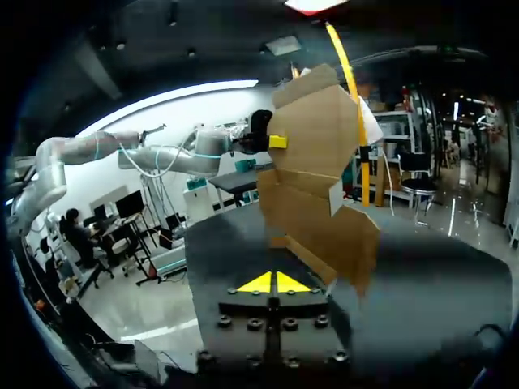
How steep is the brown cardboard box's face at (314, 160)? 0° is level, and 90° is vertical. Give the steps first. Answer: Normal (right, down, forward): [-0.91, 0.15, -0.38]
Up: [-0.19, -0.94, -0.27]
Result: 83°
